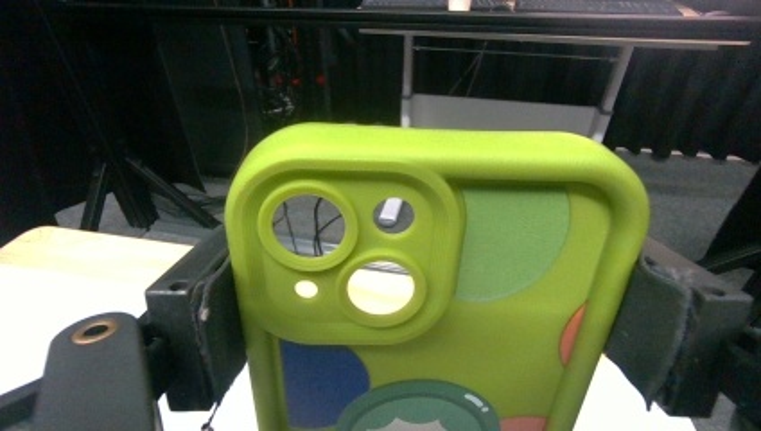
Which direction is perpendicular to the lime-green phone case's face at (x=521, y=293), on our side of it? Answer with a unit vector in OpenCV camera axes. x=0.02, y=0.37, z=-0.93
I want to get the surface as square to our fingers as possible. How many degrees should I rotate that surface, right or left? Turn it 1° left
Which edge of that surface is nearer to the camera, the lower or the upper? The upper edge
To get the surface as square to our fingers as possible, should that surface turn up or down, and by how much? Turn it 4° up
